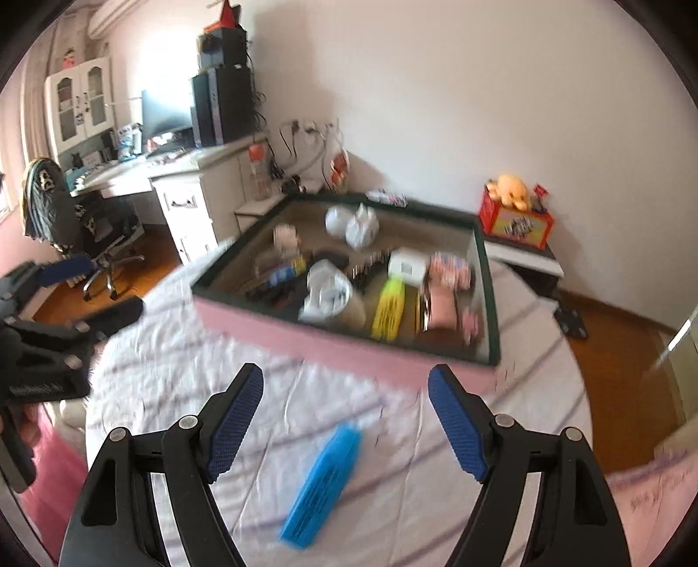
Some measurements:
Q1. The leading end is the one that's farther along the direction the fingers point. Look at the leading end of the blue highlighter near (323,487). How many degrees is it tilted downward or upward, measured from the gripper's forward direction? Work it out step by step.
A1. Ends: upper (353,428); lower (289,543)
Axis, lower to upper (right, down, forward): (0.41, -0.60, 0.68)
Fingers: (-0.02, -0.20, 0.98)
Result: up by 30 degrees

